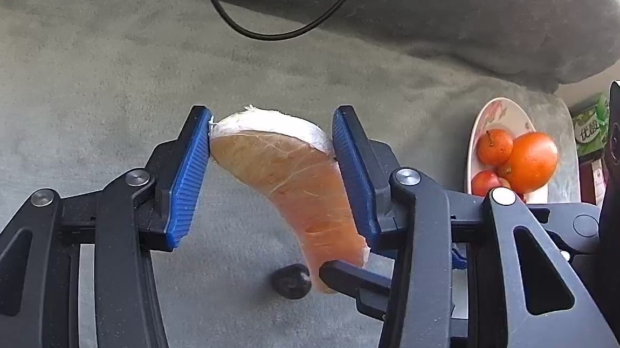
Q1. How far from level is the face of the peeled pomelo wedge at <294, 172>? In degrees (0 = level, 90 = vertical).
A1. 42 degrees

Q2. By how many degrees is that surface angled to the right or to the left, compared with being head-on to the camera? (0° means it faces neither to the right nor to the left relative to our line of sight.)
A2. 3 degrees right

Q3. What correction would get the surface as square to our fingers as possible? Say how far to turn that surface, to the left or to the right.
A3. turn it 2 degrees right

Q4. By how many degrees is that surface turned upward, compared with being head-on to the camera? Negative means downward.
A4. -32

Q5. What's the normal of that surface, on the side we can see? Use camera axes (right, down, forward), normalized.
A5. (0.08, 0.54, -0.84)

